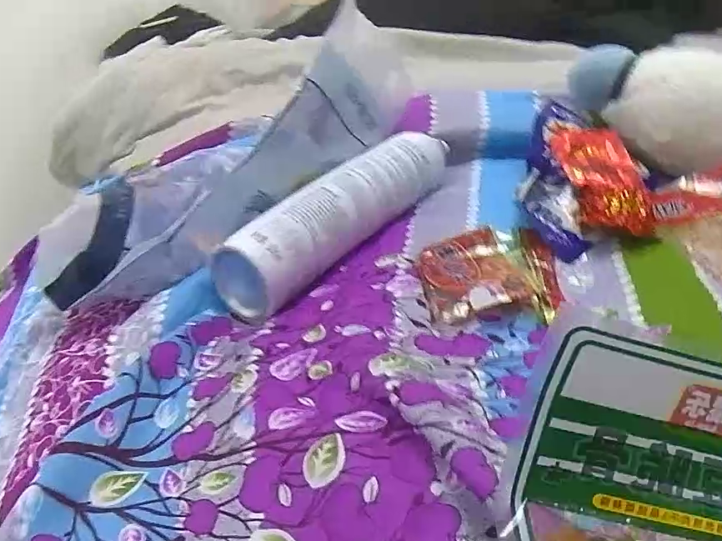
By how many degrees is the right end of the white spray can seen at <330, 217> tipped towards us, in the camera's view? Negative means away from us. -42
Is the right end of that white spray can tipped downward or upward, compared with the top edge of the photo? upward
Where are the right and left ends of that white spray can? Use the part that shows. <447, 144> and <222, 302>
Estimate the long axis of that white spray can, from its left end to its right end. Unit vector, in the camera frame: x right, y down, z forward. [0.60, -0.49, 0.63]
